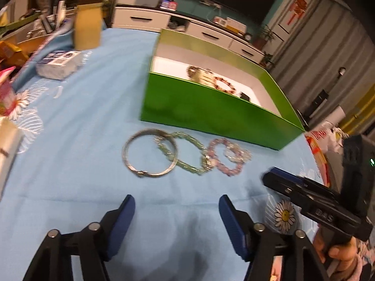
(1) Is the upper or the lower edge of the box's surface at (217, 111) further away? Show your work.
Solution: Normal (right, down, forward): (0.06, 0.82, -0.56)
Result: lower
